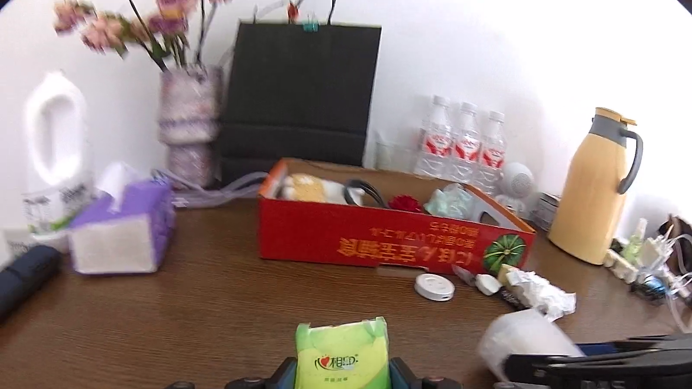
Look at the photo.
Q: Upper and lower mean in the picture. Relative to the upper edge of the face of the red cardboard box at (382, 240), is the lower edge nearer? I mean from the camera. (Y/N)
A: N
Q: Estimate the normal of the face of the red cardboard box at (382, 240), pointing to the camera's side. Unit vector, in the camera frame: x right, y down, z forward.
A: x=0.06, y=0.33, z=-0.94
